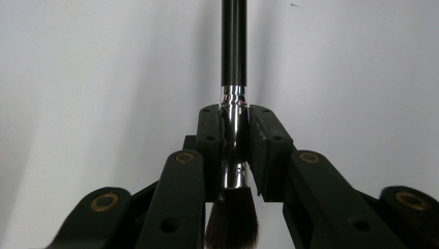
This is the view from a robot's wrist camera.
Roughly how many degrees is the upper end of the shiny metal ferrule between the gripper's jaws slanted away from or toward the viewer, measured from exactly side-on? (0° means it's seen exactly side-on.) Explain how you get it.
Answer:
Ends: upper (234, 85); lower (235, 188)
Axis, lower to upper (right, down, forward): x=-0.02, y=-1.00, z=-0.03
Result: 5 degrees toward
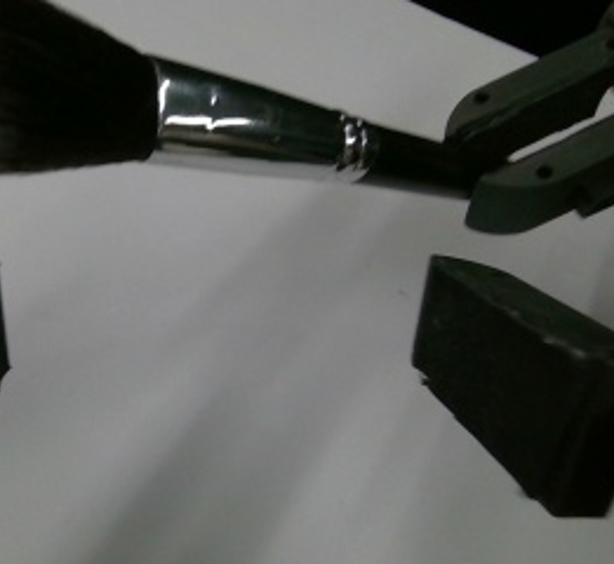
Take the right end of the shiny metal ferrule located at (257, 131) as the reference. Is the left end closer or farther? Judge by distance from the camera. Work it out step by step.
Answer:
Ends: left (145, 107); right (373, 157)
Axis, right to left (right, down, forward): x=-0.66, y=0.01, z=-0.75
Result: closer
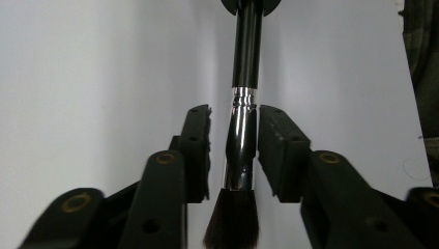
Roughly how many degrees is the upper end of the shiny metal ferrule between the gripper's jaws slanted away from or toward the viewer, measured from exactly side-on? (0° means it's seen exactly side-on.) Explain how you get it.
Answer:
Ends: upper (246, 87); lower (237, 191)
Axis, lower to upper (right, down, forward): x=0.09, y=-1.00, z=0.00
Result: 3 degrees toward
